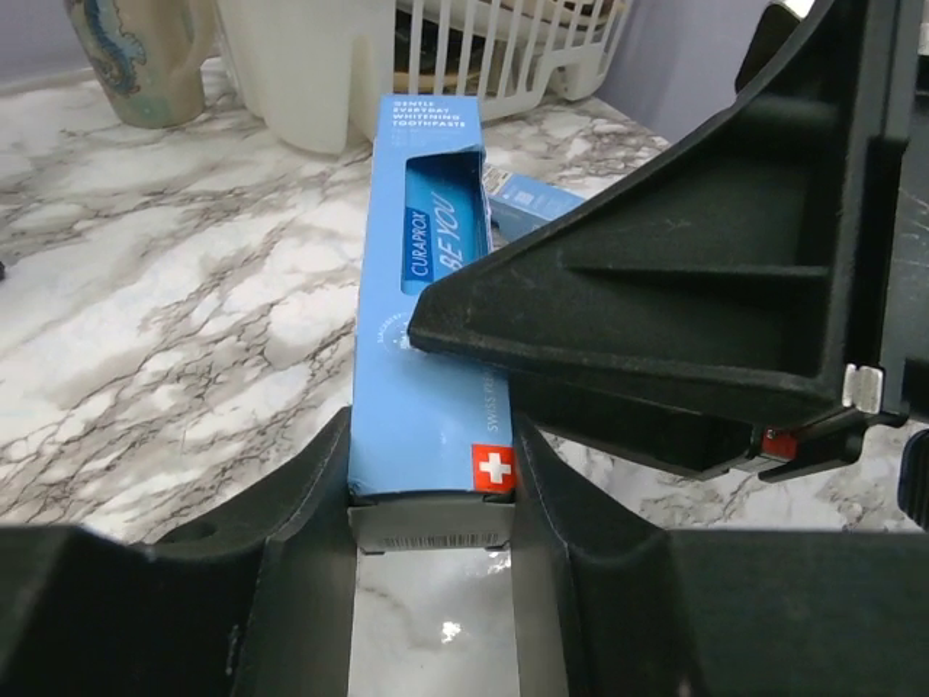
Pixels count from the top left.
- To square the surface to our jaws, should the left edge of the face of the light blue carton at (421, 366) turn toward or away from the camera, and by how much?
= Turn it away from the camera by 3°
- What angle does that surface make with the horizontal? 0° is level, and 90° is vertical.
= 4°
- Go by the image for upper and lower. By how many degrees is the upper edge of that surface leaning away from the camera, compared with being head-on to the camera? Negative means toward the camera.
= 37
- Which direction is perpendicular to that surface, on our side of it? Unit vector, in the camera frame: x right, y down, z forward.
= x=0.04, y=-0.62, z=-0.78
